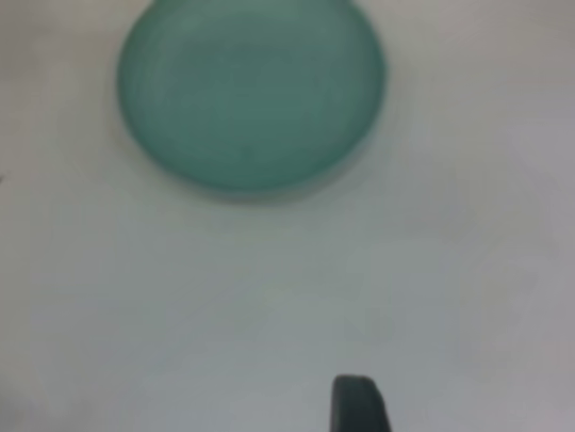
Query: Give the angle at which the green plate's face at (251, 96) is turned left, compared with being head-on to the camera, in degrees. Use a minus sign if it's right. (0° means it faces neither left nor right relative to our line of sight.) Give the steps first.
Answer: Normal (right, down, forward): x=0.00, y=-0.38, z=-0.93
Result: 3
